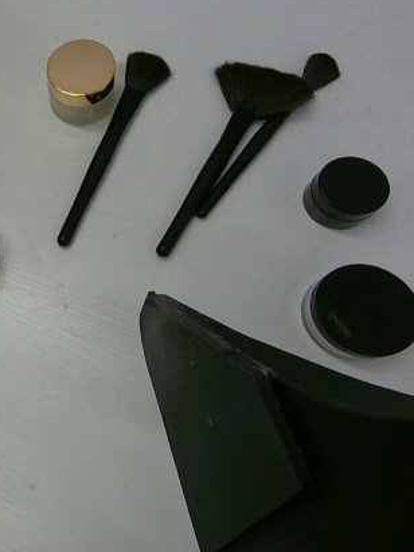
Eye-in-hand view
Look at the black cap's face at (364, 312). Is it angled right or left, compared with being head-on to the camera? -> Right
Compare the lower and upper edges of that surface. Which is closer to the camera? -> The lower edge
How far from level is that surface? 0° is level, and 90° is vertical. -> 1 degree
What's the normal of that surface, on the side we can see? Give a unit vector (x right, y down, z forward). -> (0.18, -0.26, -0.95)
